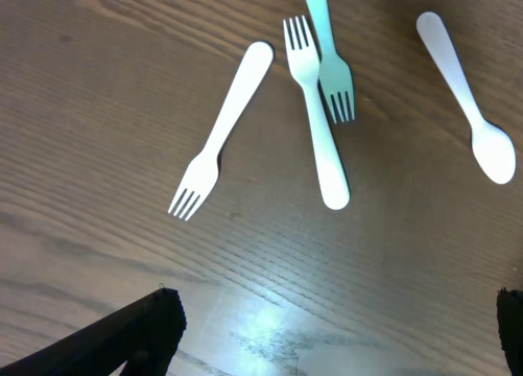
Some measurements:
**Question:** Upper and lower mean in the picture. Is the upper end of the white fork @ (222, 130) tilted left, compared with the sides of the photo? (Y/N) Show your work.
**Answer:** Ends: upper (265, 42); lower (179, 218)
Result: N

